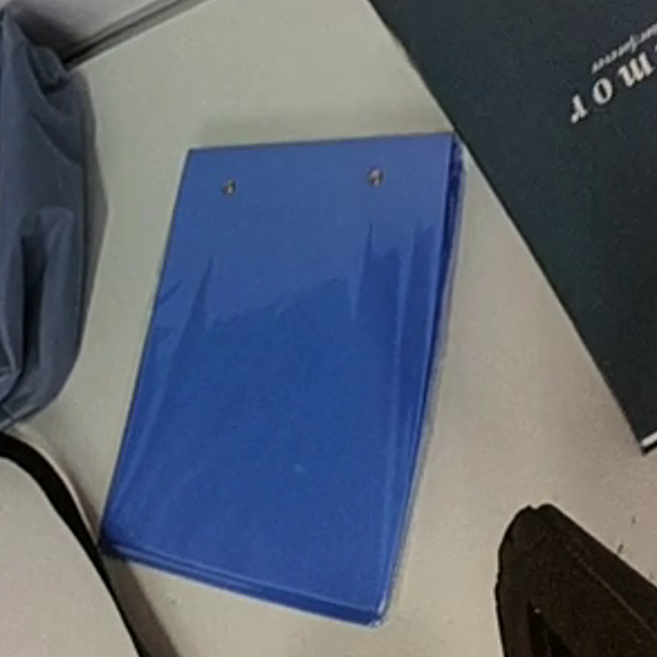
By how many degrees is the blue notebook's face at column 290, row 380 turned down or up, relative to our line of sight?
12° up.

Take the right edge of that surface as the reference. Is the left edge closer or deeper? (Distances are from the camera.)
Deeper.

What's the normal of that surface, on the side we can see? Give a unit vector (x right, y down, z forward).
(-0.42, -0.24, -0.87)

